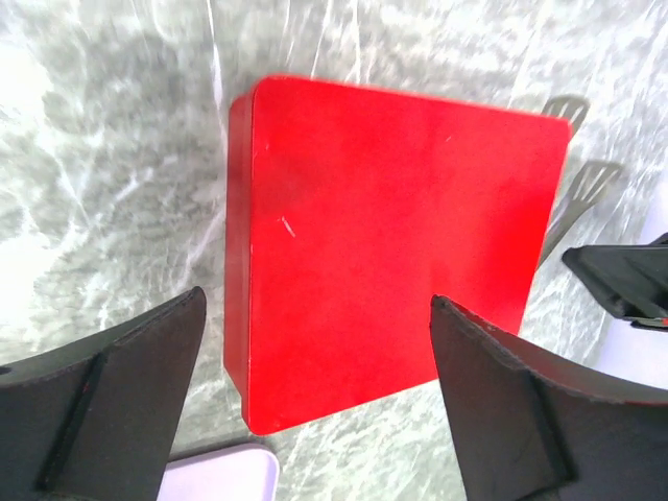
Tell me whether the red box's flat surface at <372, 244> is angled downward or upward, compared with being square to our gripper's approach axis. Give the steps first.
Normal (right, down, forward): (0.50, 0.28, -0.82)
Fingers: (0.01, -0.77, 0.64)
Result: Upward
